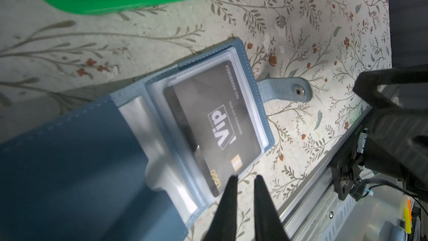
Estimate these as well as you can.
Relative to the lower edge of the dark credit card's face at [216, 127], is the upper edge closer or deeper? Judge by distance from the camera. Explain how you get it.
Normal (right, down, forward): x=0.46, y=0.17, z=-0.87
Result: Closer
